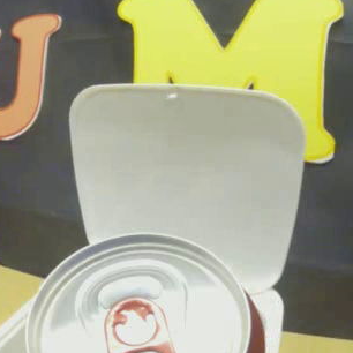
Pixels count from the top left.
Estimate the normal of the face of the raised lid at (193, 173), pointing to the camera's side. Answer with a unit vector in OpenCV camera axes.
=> [-0.31, 0.34, -0.89]
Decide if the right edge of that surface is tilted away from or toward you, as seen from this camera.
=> toward
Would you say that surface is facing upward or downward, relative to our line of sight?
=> down
